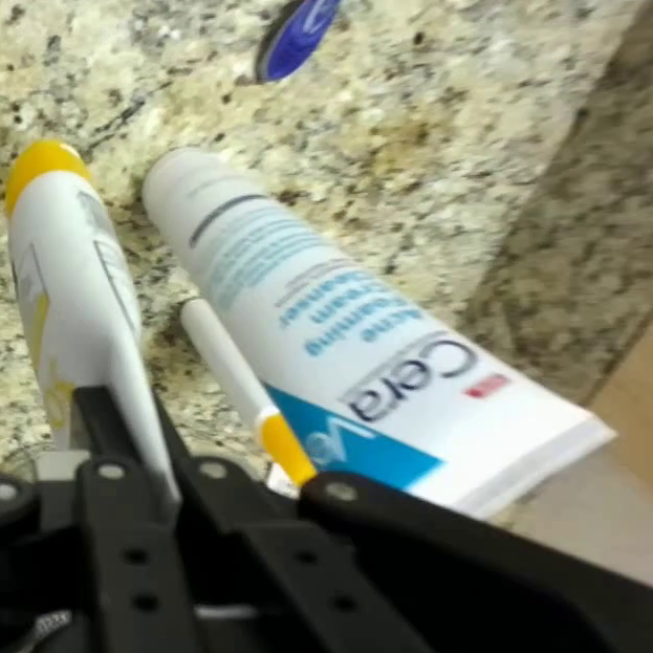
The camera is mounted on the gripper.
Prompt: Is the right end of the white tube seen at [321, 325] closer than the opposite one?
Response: yes

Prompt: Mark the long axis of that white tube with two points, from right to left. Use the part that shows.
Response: [516, 514] and [155, 165]

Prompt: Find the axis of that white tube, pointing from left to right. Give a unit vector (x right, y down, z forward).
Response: x=0.53, y=0.56, z=-0.63

